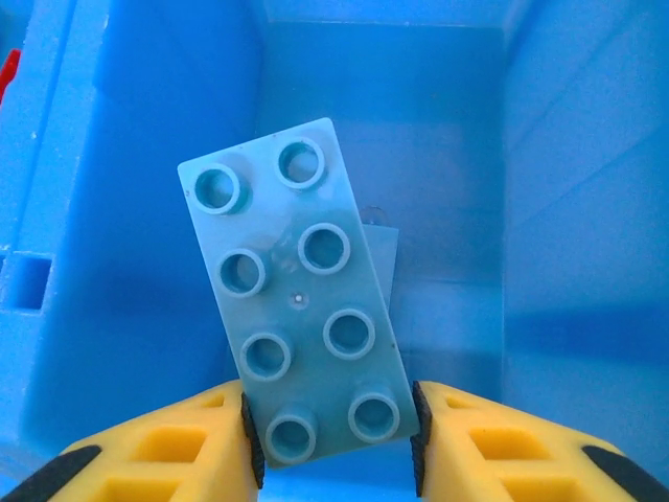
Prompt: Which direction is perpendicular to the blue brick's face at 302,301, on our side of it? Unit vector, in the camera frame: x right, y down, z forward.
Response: [-0.02, 0.05, -1.00]

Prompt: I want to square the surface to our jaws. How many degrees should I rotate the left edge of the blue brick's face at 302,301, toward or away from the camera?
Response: Turn it toward the camera by 1 degree.

